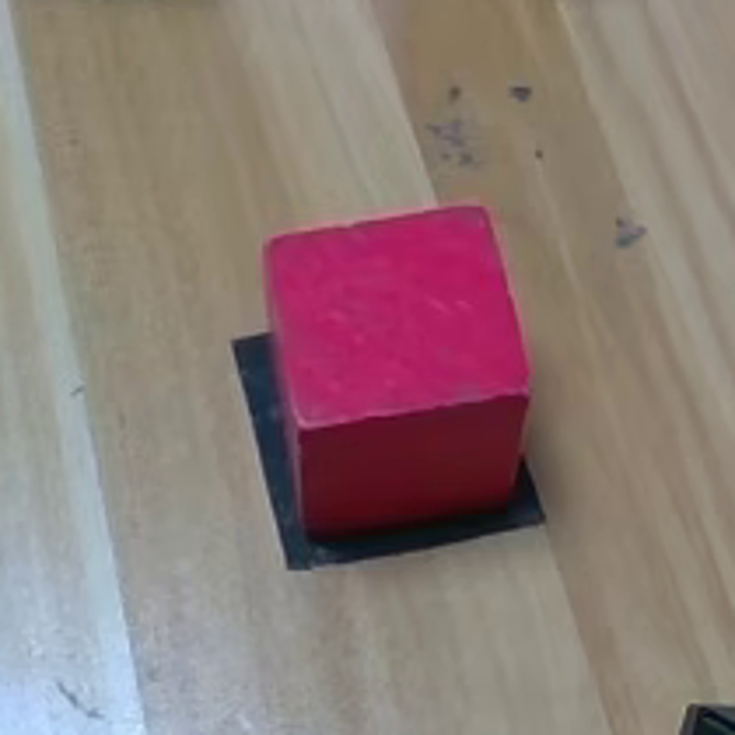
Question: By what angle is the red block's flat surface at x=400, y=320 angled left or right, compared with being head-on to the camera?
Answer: 2° right.

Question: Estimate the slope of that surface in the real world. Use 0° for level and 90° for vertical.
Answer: 2°.

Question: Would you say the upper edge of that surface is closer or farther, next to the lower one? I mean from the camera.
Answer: Farther.

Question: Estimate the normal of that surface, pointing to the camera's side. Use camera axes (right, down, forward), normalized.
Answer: x=0.01, y=-0.55, z=-0.84

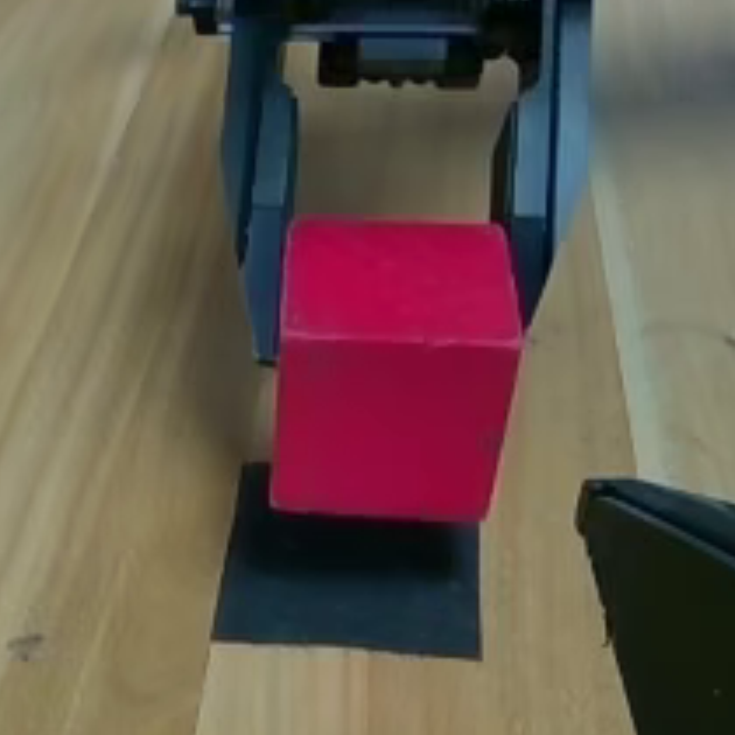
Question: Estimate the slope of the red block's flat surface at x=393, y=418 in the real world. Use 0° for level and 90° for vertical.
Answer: 85°.

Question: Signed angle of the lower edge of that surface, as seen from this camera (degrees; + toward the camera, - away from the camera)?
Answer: -31

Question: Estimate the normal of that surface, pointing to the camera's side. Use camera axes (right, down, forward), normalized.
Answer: x=0.00, y=0.49, z=-0.87

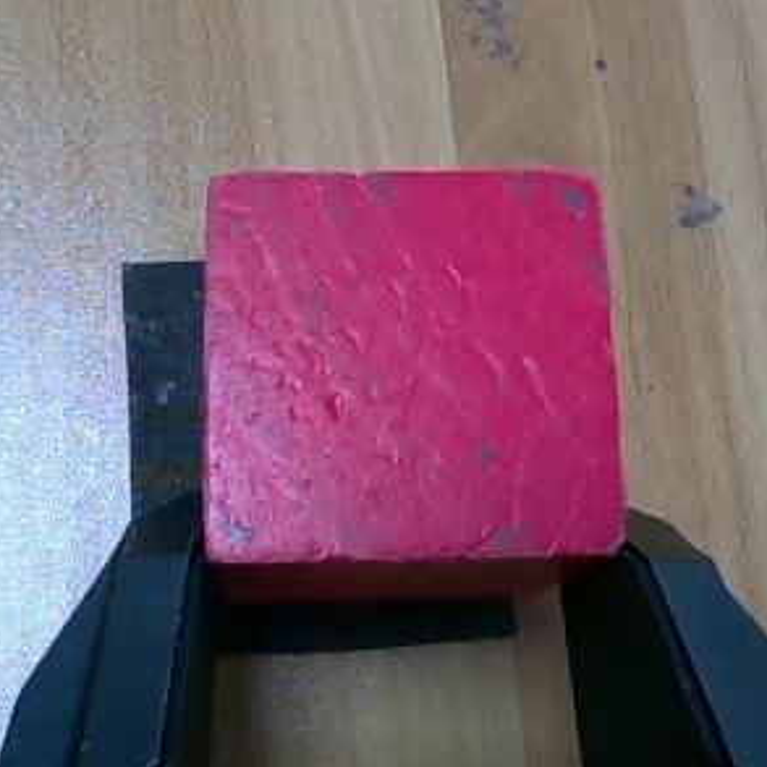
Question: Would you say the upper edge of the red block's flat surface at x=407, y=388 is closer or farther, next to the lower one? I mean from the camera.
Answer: Farther.

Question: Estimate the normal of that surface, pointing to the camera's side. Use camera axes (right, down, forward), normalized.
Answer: x=0.09, y=-0.31, z=-0.95

